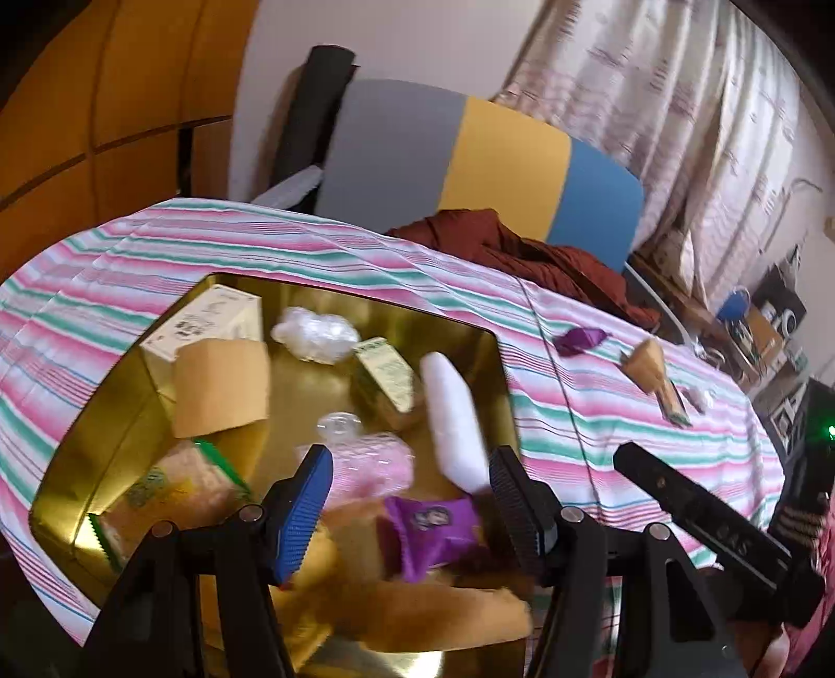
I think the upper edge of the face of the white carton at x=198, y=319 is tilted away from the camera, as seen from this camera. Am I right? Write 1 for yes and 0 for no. 1
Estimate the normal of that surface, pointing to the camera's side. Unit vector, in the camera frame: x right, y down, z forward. [0.24, -0.77, -0.59]
